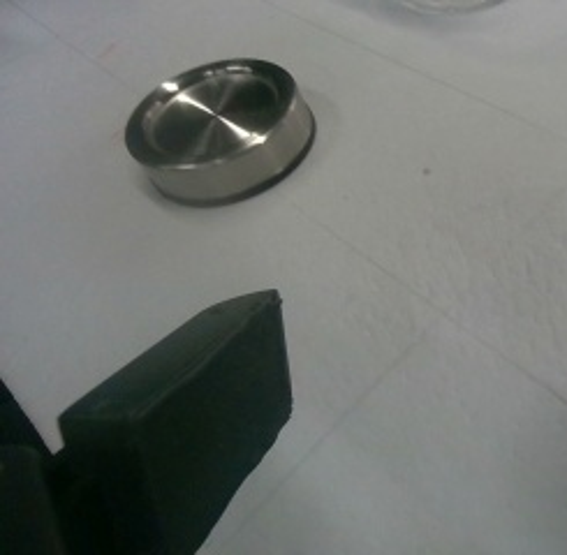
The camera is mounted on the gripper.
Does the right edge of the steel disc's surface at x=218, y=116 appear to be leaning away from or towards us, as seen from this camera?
towards
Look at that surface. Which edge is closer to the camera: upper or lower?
lower
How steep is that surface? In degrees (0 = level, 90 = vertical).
1 degree
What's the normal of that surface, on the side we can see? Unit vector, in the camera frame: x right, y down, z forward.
(-0.39, -0.53, -0.75)
